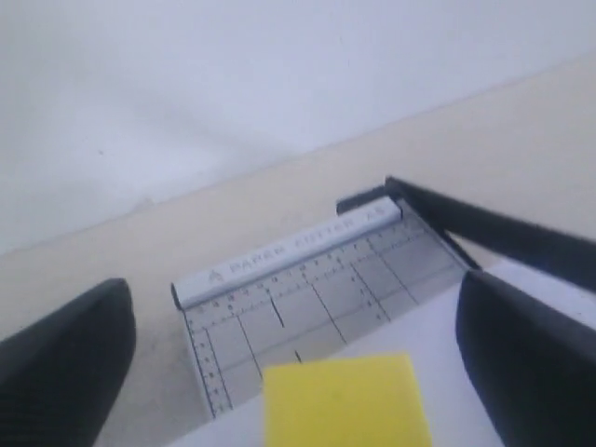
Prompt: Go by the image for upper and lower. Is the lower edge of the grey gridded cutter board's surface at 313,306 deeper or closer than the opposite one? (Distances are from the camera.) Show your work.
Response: Normal (right, down, forward): x=-0.07, y=-0.70, z=-0.71
Result: closer

